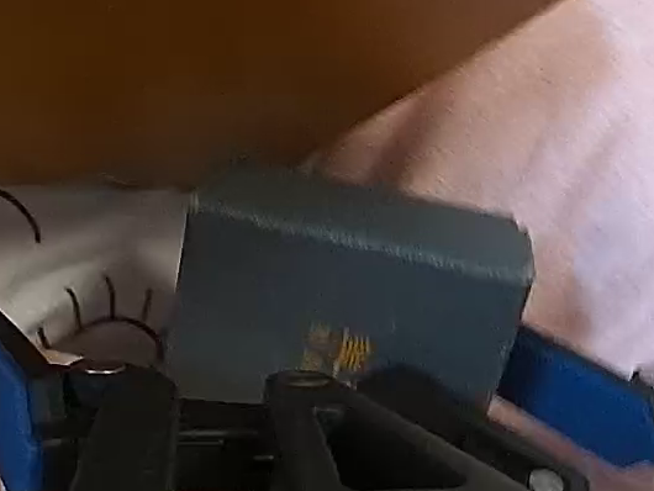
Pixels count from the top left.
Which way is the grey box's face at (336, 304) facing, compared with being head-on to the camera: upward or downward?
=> down
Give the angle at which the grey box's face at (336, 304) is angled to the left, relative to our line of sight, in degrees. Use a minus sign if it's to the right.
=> 7
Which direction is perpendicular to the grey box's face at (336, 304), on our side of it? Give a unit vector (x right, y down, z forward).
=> (-0.11, 0.35, -0.93)
